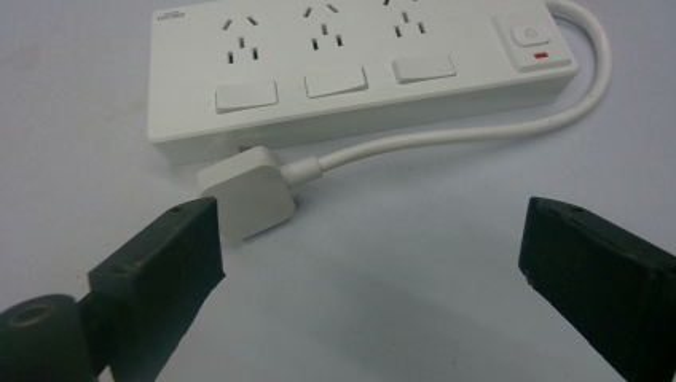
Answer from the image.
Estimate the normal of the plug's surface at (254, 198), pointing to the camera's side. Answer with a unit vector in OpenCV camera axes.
[0.38, 0.60, -0.71]
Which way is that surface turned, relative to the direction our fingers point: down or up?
Down
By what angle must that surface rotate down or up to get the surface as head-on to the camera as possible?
Turn it up by 39 deg
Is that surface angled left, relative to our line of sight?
No
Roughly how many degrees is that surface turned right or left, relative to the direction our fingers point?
Right by 24 deg
